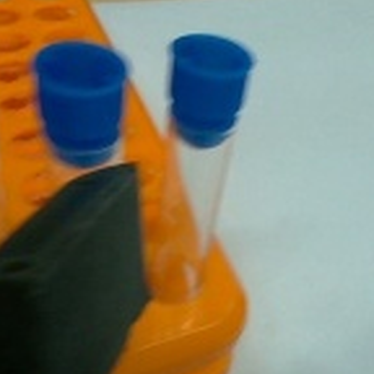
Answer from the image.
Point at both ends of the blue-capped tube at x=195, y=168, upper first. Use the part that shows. x=217, y=36 and x=173, y=301
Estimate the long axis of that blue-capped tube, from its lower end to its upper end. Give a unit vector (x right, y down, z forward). (0.11, -0.70, -0.71)
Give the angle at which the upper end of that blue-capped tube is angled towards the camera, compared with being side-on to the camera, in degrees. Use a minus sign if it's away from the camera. 46
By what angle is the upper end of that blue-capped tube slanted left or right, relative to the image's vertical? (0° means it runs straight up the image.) right by 9°
